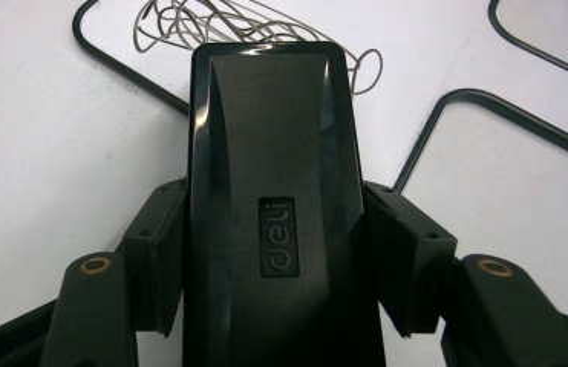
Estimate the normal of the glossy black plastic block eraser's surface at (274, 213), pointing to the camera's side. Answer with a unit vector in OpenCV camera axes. [0.14, -0.30, -0.94]
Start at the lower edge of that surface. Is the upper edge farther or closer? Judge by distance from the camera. farther
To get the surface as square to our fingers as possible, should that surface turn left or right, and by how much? turn it left by 2°
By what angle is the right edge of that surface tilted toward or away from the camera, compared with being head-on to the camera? away from the camera by 7°
